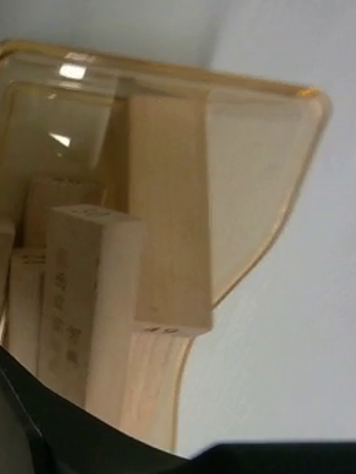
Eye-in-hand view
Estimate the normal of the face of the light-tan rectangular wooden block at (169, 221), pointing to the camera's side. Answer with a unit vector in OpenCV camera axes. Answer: x=0.49, y=-0.28, z=-0.82
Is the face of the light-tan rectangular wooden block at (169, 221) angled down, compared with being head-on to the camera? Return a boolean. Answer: False
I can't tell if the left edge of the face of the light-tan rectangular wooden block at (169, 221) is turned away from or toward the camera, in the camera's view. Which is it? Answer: Toward the camera.
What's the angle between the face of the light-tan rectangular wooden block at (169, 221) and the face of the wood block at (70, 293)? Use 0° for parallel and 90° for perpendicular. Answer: 76 degrees.
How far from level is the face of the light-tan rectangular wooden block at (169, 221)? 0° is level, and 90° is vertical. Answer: 34 degrees.
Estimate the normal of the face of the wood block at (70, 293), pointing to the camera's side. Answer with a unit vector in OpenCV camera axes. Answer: x=-0.69, y=0.01, z=-0.72
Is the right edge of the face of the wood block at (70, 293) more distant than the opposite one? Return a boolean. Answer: False
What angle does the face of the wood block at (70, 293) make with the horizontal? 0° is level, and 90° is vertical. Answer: 64 degrees.
